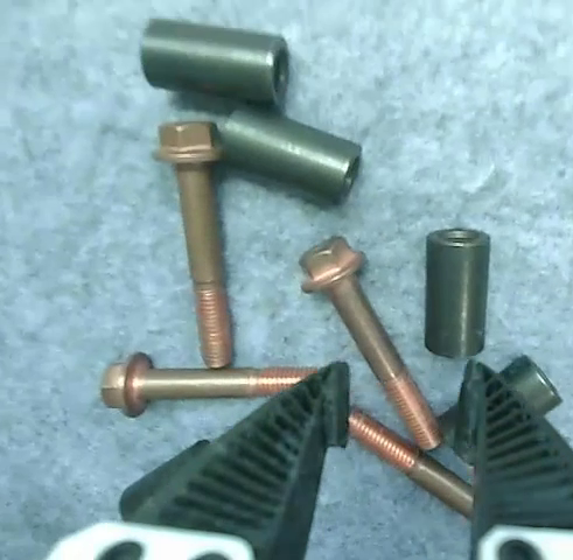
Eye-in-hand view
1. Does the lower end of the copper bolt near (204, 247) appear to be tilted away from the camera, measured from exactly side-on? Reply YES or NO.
YES
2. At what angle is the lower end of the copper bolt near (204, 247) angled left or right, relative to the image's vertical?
8° right
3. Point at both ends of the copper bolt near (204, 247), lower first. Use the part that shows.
(219, 367) and (187, 122)
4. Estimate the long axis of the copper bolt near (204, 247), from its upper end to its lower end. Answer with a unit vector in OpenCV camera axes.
(0.06, 0.92, 0.40)
